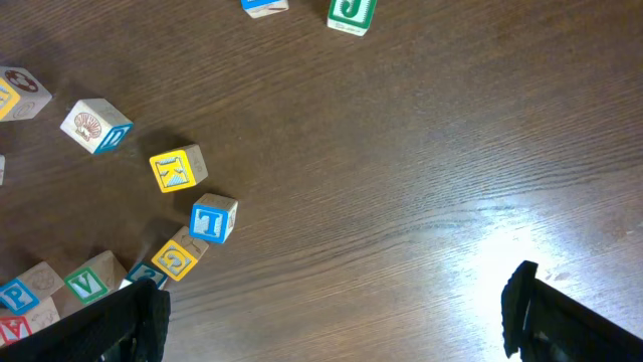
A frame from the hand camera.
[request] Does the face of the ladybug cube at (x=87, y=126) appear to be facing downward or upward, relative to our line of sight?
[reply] downward
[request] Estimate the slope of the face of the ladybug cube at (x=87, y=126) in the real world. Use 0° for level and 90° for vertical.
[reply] 0 deg
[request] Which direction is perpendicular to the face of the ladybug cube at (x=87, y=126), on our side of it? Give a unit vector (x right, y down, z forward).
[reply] (-0.01, 0.27, -0.96)
